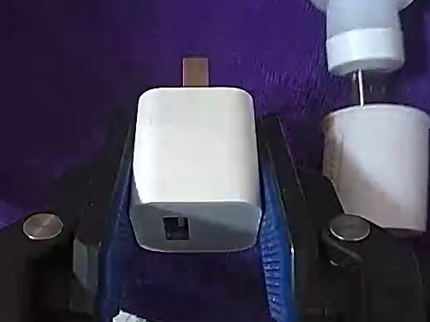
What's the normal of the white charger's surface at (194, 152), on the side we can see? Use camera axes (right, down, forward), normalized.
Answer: x=-0.06, y=-0.36, z=-0.93
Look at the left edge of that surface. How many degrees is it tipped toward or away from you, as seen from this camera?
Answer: Away by 6 deg
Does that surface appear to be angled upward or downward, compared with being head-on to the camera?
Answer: Up
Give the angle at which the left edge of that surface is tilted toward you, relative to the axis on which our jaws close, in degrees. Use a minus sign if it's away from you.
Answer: -5
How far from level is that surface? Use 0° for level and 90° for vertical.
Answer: 8 deg
